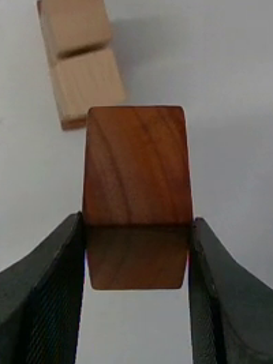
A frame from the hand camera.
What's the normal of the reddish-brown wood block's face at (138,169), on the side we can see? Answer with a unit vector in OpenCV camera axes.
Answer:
x=0.03, y=-0.34, z=-0.94
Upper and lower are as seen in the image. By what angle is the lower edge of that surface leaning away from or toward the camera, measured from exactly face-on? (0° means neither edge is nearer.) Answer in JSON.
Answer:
{"direction": "toward", "degrees": 21}
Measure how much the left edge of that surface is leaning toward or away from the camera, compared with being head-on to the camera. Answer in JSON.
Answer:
{"direction": "toward", "degrees": 2}
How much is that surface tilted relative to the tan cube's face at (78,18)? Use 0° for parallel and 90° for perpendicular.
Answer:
28°.
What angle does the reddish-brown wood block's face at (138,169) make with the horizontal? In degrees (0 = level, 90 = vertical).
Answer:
28°.
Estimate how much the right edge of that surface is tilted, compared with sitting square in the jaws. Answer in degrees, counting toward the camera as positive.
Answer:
-4
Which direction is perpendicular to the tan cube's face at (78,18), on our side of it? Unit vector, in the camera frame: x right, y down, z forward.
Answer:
x=0.17, y=0.12, z=-0.98
